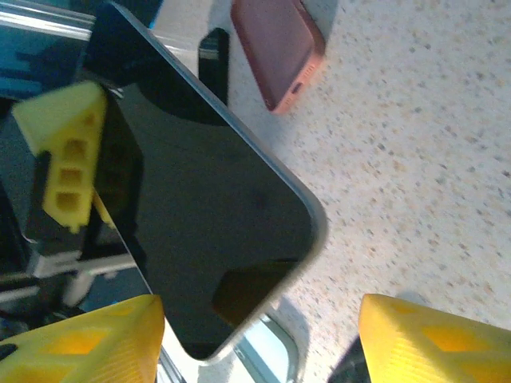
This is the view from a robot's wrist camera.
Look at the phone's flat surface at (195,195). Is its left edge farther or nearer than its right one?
Farther

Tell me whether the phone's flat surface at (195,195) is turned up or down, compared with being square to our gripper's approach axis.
Up

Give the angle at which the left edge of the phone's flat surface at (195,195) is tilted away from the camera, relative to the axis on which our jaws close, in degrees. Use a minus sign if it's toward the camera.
38

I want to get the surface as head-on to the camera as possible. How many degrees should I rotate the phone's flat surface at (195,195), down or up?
0°

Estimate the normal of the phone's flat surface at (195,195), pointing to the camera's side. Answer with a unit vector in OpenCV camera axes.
(-0.62, -0.01, -0.78)

